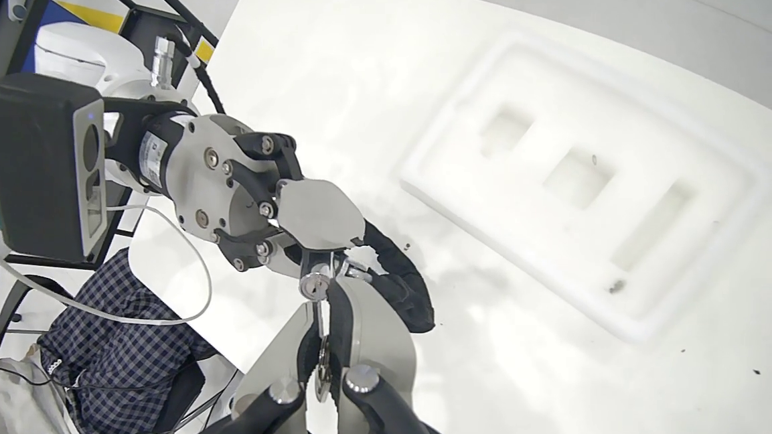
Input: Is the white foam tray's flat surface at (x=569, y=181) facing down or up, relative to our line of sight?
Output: Up.
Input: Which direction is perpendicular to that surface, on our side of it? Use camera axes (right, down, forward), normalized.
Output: x=-0.19, y=-0.27, z=-0.94
